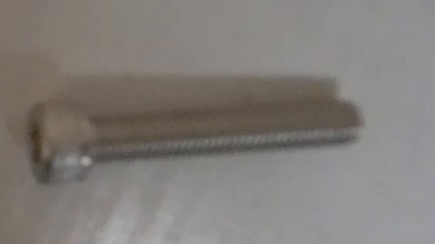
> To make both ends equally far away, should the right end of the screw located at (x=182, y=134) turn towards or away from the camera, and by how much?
Turn it towards the camera by 25 degrees
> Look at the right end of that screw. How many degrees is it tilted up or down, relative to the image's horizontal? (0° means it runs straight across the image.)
Up by 5 degrees
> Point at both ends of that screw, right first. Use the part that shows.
(x=361, y=119) and (x=31, y=147)
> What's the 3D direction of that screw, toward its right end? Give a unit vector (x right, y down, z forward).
x=0.89, y=-0.07, z=0.44
